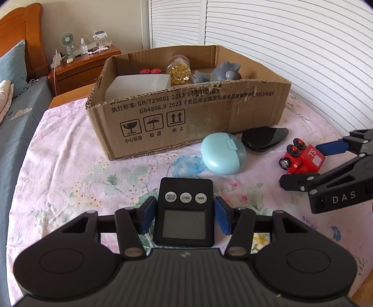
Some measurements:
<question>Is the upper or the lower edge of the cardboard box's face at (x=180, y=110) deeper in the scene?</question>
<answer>Lower.</answer>
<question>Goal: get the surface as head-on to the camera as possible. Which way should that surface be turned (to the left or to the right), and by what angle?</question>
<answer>Turn it left by 19 deg.</answer>
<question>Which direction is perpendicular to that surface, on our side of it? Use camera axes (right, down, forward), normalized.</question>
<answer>(0.30, 0.68, -0.67)</answer>
